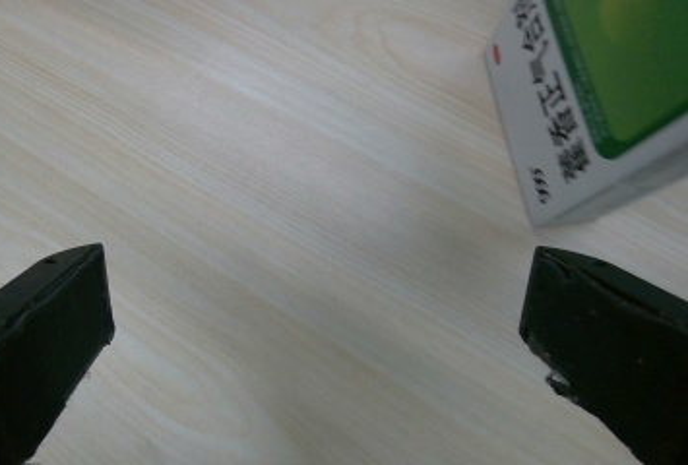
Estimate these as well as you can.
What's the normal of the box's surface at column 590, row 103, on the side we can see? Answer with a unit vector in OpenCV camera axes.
[-0.98, 0.12, -0.14]
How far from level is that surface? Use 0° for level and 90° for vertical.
88°.
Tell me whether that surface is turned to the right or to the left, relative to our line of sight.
Left.
